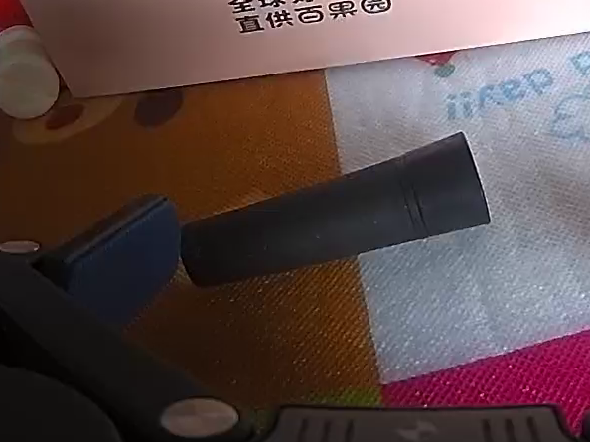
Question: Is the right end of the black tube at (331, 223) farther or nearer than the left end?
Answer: nearer

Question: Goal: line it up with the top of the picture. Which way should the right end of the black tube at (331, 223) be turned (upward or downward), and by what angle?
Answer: turn it 16° down

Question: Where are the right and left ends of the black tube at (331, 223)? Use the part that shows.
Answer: (479, 178) and (182, 263)

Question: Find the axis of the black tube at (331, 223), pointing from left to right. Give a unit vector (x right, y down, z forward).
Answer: (0.88, -0.26, -0.40)

